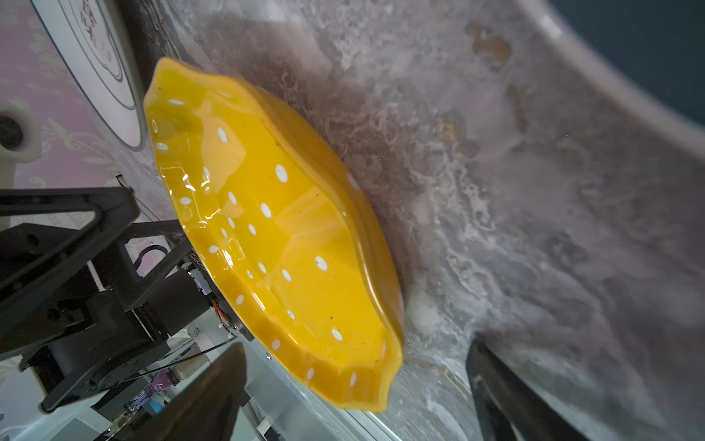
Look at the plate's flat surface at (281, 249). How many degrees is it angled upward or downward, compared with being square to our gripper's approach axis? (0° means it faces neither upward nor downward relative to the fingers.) Downward by 7 degrees.
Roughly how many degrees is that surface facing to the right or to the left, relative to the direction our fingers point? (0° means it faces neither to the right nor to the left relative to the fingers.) To the left by 36 degrees.
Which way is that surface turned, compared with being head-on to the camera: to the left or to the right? To the left.
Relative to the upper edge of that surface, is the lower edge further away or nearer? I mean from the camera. Further away.
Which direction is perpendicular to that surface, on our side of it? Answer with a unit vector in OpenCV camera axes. x=-0.59, y=0.47, z=-0.66
